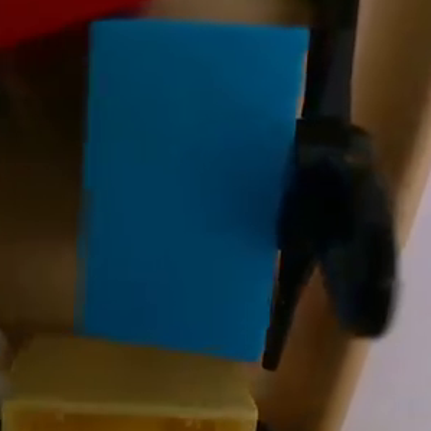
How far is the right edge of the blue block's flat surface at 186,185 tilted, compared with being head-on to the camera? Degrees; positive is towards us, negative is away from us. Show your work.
Normal (right, down, forward): [0.00, 0.21, -0.98]
Result: 3

